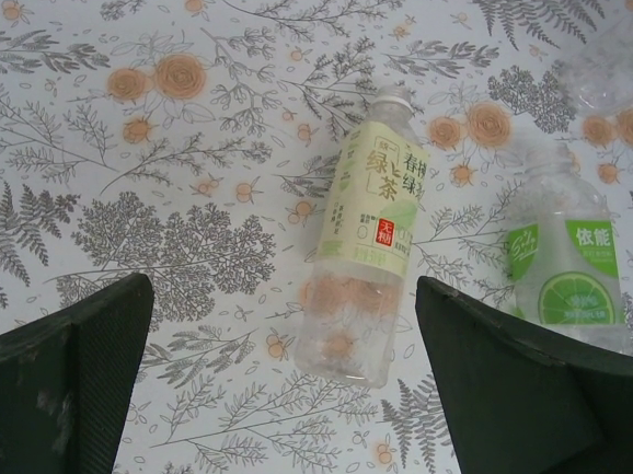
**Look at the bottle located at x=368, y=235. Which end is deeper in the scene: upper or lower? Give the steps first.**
Ends: lower x=335, y=380; upper x=402, y=87
Axis, upper to lower (right, down, forward): [-0.24, 0.95, -0.21]
Result: upper

